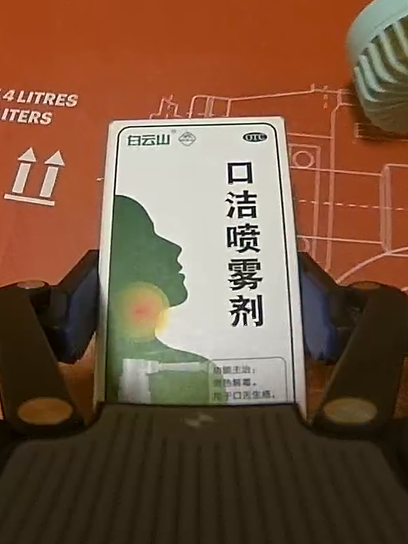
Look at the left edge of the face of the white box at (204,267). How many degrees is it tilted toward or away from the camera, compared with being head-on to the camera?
2 degrees away from the camera
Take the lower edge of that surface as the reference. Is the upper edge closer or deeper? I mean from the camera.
deeper
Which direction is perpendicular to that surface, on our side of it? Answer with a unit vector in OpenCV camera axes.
[-0.03, -0.29, -0.96]
